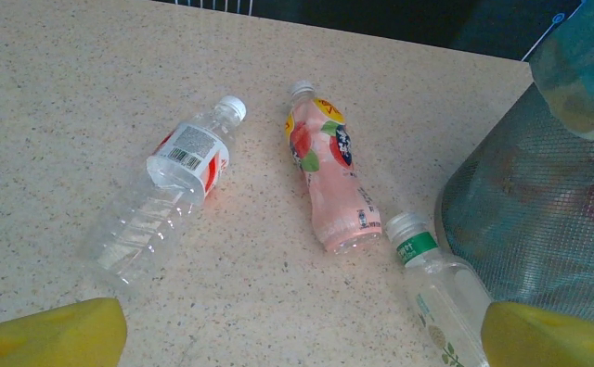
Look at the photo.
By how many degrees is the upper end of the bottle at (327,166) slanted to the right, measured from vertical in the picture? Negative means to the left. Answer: -17
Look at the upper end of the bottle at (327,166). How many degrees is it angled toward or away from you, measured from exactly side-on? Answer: away from me by 28°
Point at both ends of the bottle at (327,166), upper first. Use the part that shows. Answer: (301,81) and (353,249)
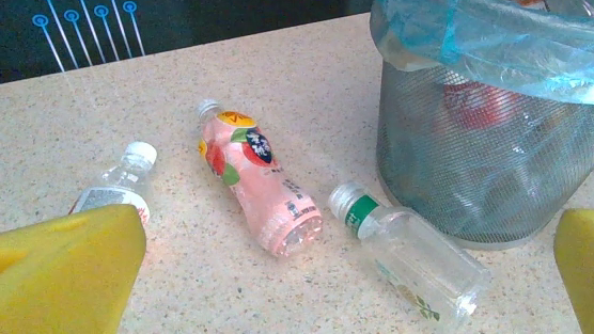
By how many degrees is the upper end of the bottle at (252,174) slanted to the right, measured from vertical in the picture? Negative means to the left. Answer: -32
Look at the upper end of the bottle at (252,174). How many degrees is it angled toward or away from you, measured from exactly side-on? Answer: away from me by 32°
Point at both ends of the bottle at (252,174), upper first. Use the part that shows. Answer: (206,100) and (301,250)
